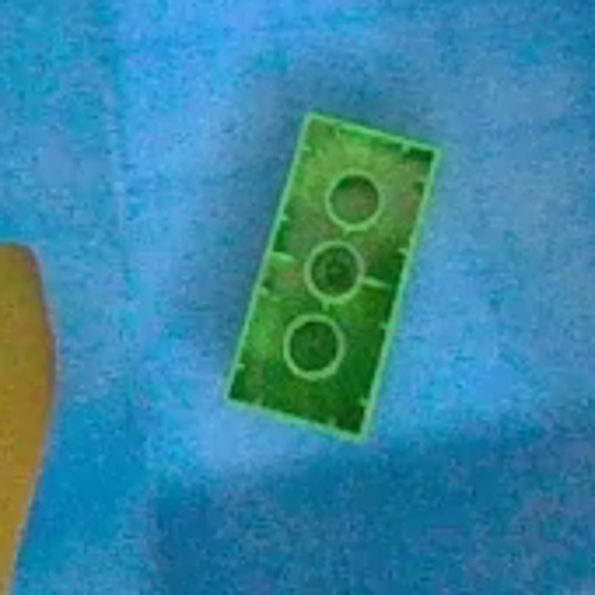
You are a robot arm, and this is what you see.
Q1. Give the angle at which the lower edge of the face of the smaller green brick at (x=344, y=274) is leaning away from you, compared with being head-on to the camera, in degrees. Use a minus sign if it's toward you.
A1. -5

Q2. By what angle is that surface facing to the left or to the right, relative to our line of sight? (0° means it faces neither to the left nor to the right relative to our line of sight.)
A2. left by 1°

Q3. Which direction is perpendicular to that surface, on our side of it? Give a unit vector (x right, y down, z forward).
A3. [-0.04, -0.08, -1.00]

